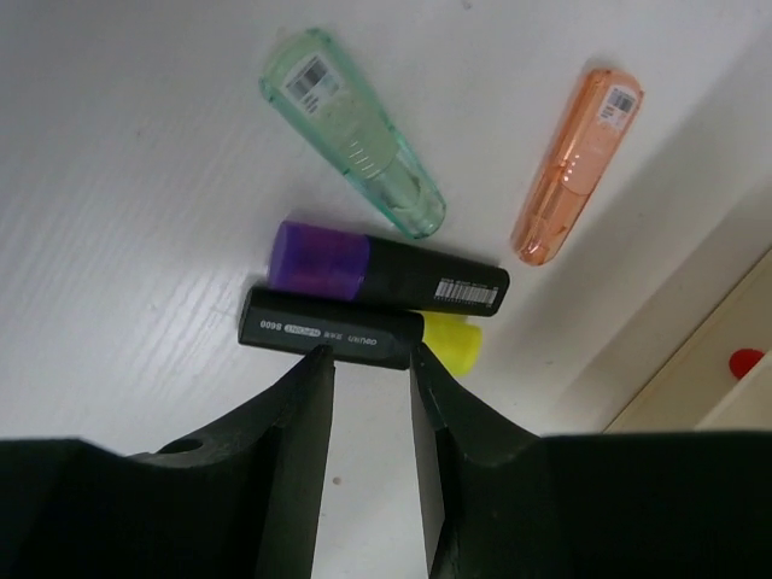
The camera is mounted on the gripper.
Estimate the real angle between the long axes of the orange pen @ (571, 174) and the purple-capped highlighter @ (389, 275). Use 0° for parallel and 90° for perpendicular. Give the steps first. Ends: upper (626, 74); lower (522, 261)
Axis, lower to upper (right, down, forward): (0.38, -0.85, -0.36)
Other ends: right (506, 297); left (272, 253)
Other axis, left to right: (0.89, 0.16, 0.44)
Result: 87 degrees
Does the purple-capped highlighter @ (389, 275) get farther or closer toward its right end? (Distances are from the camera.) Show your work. Ends: right (506, 297); left (272, 253)
Axis, left to right (right, down, forward): (0.89, 0.16, 0.44)
Result: farther
